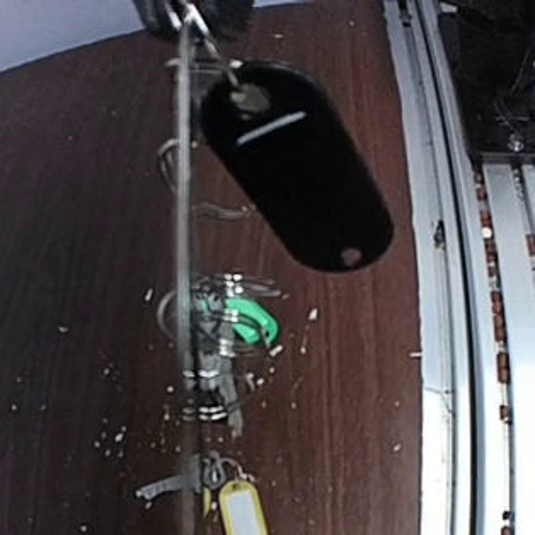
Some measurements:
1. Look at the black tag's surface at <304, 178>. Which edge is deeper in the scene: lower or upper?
lower
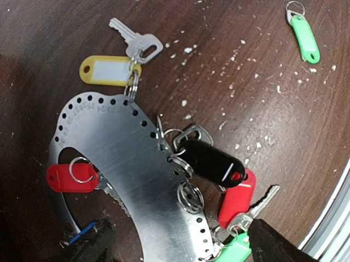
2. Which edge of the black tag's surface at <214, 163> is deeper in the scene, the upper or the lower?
lower
